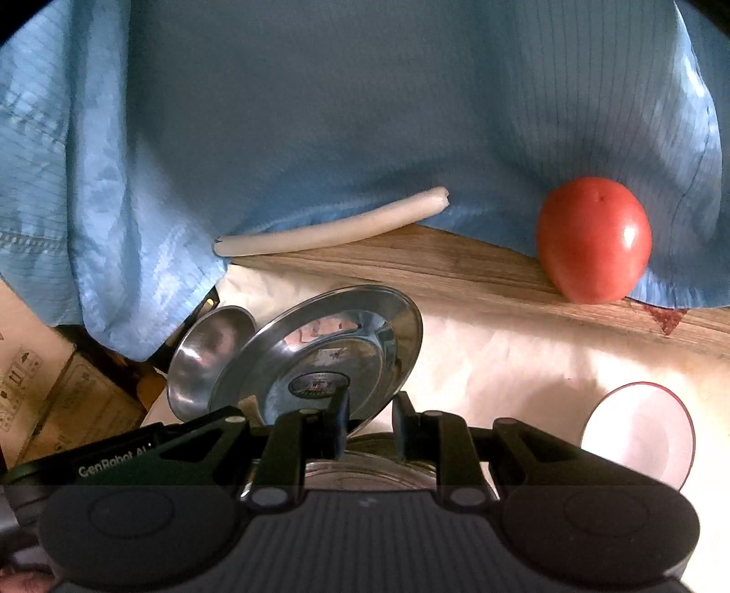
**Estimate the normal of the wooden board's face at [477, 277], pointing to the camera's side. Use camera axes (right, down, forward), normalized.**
x=-0.41, y=-0.49, z=-0.77

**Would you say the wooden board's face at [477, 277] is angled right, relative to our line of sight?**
no

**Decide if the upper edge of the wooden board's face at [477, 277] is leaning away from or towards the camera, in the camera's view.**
away

